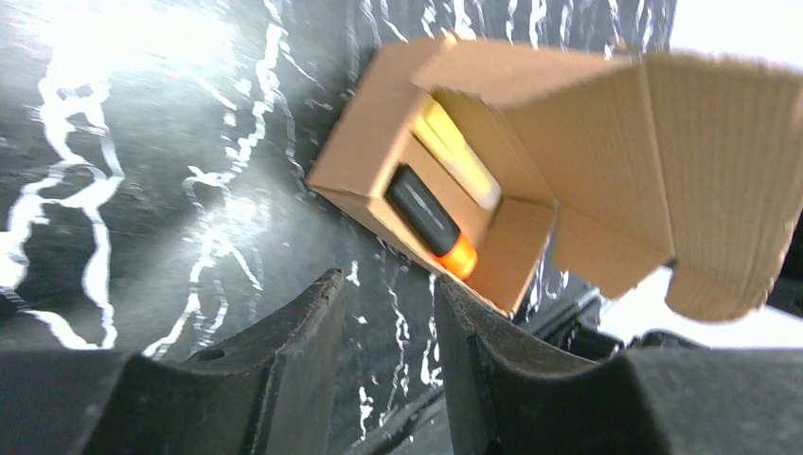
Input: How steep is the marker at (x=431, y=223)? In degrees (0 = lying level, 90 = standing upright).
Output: 6°
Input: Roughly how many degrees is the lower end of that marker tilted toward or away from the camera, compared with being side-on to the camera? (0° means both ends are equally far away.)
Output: 40° away
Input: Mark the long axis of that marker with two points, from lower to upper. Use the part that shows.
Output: (x=473, y=272) and (x=390, y=174)
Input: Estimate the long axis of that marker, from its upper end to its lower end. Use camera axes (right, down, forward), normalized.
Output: x=0.55, y=0.59, z=0.60
